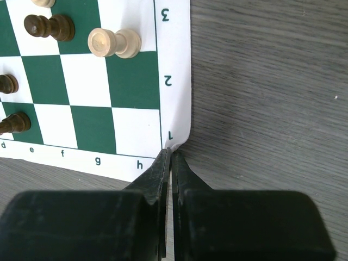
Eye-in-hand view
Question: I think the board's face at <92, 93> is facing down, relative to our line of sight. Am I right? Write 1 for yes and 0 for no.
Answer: 1

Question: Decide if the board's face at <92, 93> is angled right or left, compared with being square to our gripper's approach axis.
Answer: left

